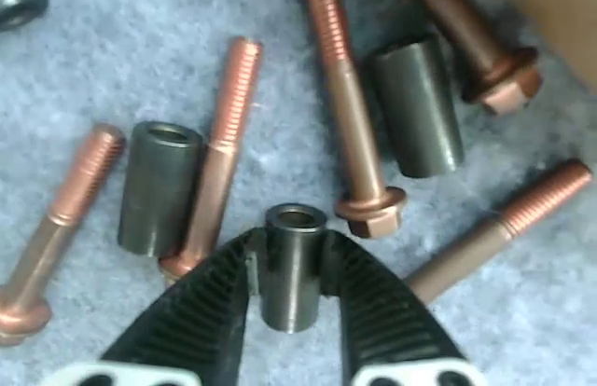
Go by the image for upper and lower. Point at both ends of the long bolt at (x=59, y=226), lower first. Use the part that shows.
(x=1, y=344) and (x=111, y=125)
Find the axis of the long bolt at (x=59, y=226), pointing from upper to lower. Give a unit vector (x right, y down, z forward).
[-0.53, 0.80, 0.29]
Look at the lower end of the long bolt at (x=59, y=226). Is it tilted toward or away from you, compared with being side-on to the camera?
away
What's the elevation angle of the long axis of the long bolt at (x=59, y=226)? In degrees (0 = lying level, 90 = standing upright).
2 deg
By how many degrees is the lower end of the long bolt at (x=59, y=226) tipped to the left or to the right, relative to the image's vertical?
27 deg left
